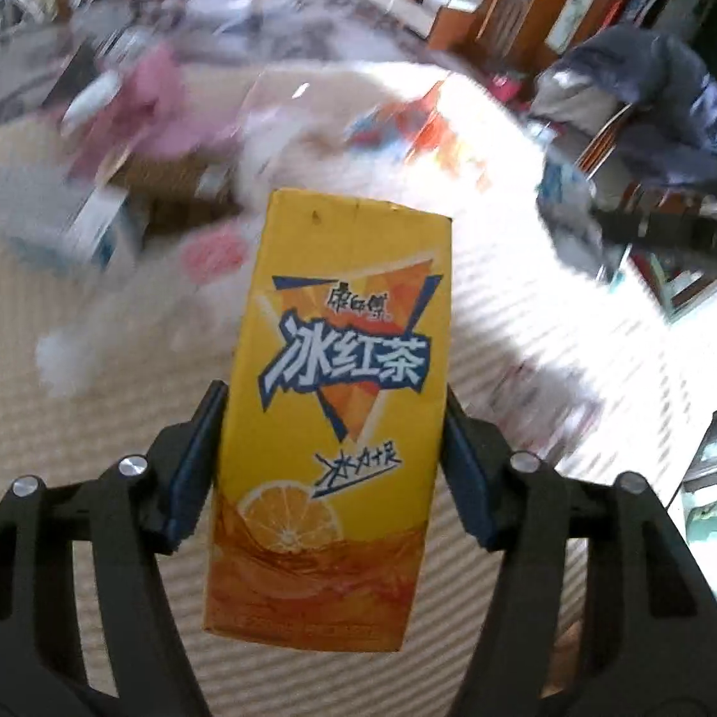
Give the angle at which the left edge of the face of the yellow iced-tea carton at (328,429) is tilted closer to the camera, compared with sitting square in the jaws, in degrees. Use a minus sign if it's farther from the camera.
3
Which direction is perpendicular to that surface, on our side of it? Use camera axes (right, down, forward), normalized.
x=0.14, y=-0.13, z=-0.98
